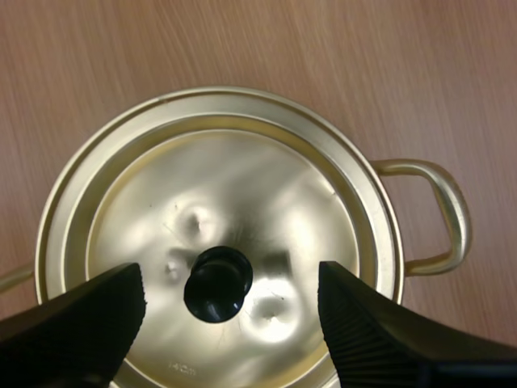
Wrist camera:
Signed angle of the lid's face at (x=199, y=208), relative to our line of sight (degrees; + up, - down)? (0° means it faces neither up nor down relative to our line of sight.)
-4
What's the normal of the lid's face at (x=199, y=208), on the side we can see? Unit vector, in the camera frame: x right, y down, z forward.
x=-0.06, y=0.02, z=-1.00
